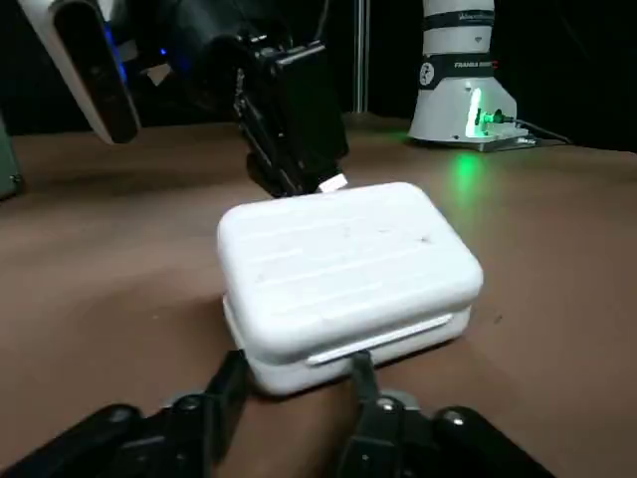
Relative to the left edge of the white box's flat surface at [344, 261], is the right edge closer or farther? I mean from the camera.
Farther.

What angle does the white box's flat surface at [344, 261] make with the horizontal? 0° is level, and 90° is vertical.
28 degrees.

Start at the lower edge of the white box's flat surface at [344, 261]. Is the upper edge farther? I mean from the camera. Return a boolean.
True

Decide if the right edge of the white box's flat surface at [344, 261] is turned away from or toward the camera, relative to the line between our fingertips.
Away from the camera.

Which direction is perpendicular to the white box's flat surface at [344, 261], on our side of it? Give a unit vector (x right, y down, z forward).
(0.13, -0.64, -0.76)

